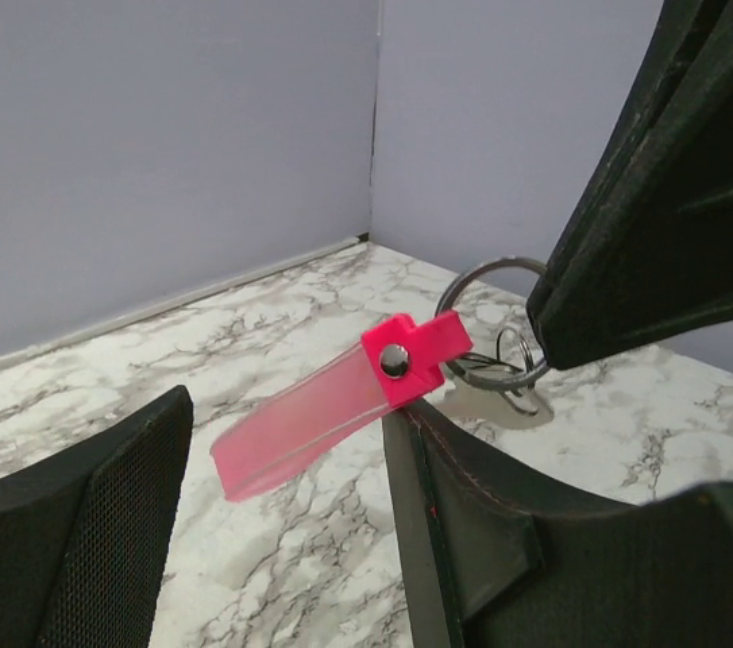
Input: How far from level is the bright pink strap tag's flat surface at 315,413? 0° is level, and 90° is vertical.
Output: 70°
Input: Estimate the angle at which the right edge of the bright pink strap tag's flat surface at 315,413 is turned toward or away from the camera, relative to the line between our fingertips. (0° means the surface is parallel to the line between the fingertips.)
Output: 37° toward the camera
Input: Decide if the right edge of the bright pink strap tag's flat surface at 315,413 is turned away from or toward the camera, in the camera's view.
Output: Toward the camera
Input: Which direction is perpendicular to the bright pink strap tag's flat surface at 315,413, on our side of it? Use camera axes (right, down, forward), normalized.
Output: [-0.52, 0.05, -0.86]
